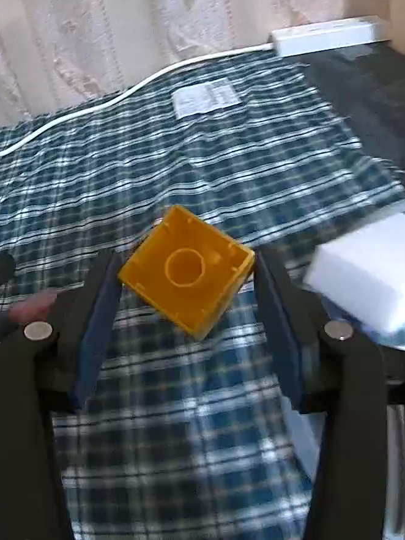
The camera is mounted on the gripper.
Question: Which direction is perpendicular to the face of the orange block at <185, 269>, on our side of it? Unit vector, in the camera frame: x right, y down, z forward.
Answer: [-0.06, -0.21, -0.98]

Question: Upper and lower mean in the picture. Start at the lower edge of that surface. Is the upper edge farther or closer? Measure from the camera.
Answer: farther

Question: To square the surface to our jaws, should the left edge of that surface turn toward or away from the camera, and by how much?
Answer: turn it 6° toward the camera

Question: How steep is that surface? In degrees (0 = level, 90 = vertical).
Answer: 25°

